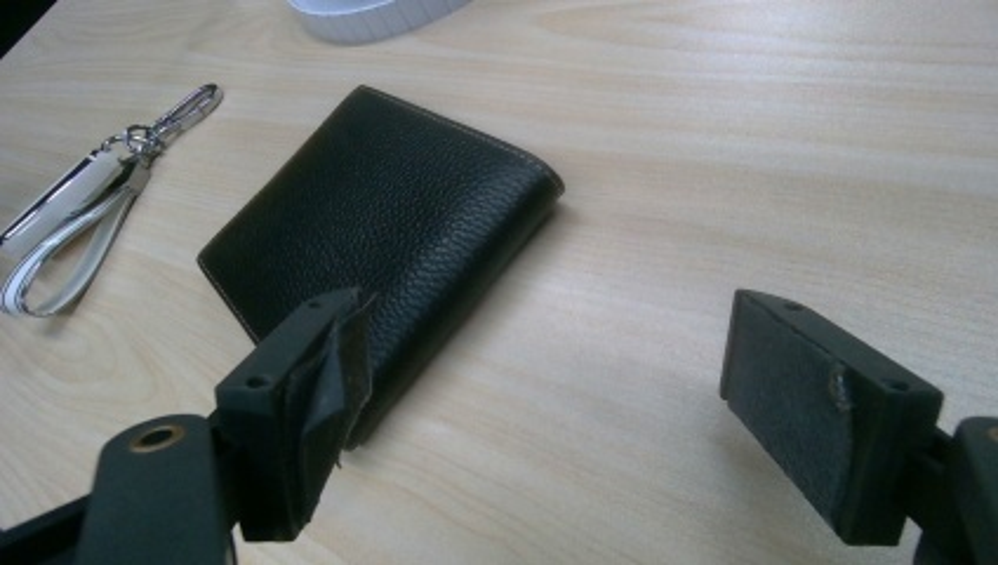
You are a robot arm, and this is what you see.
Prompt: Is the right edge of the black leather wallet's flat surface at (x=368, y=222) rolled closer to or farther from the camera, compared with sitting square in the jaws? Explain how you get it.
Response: Normal (right, down, forward): (-0.36, -0.44, -0.82)
Line between the fingertips: (1.00, 0.01, 0.01)
Result: Closer

